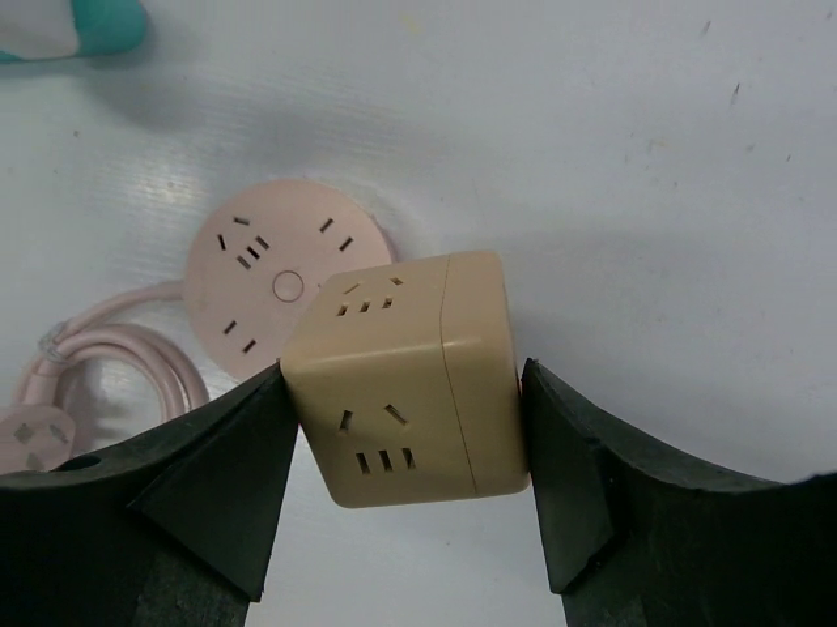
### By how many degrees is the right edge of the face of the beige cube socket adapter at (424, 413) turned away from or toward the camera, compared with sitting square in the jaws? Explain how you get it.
Normal (right, down, forward): [-0.09, 0.44, -0.89]
Line between the fingertips: [1.00, 0.00, -0.03]
Result: Toward the camera by 3°

